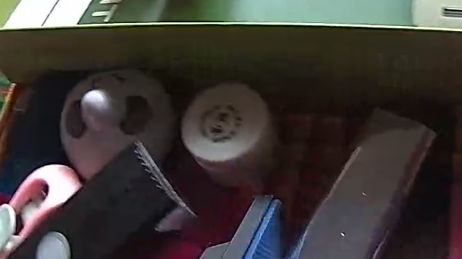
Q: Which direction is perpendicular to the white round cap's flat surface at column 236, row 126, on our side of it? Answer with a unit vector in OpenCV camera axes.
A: (-0.32, -0.47, -0.83)
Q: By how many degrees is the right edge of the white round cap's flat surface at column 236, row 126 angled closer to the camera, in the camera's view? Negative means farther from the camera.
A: 20
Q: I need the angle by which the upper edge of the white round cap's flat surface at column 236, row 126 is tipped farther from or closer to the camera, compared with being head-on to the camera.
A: 30 degrees farther
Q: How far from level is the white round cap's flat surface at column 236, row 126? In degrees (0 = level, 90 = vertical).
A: 3 degrees
